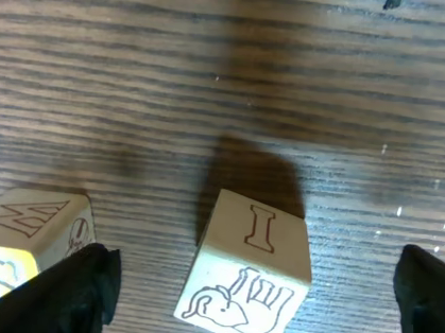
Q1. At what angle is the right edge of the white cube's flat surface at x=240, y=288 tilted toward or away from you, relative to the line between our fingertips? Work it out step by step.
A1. Normal (right, down, forward): (-0.15, 0.40, -0.90)
Line between the fingertips: (1.00, 0.01, -0.06)
Result: Toward by 5°.

